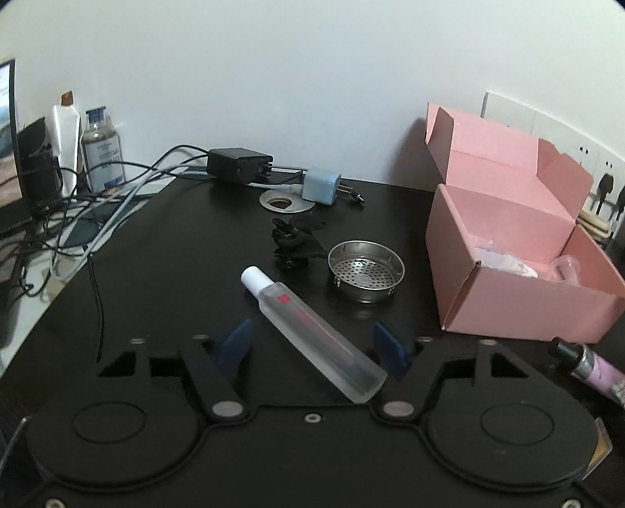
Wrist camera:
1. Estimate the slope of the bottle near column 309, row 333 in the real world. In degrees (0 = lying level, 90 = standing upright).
1 degree
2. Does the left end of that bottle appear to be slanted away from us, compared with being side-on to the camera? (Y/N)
Y
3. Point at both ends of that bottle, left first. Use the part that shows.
column 245, row 270 and column 376, row 392
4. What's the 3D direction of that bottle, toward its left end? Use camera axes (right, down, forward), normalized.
x=-0.66, y=-0.49, z=0.56
